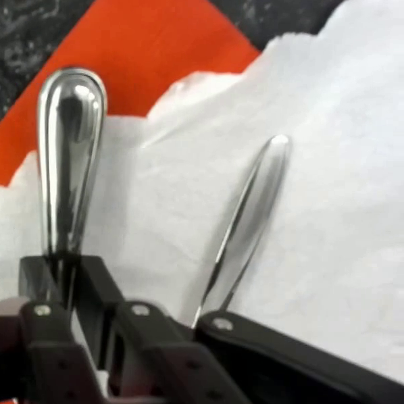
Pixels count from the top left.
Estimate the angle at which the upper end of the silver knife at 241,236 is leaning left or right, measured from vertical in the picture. right by 22 deg
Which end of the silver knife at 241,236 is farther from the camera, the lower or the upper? lower
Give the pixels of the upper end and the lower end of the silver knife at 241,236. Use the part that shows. 283,135 and 203,330
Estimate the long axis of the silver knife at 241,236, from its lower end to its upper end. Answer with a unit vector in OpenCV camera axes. x=0.31, y=-0.94, z=-0.12
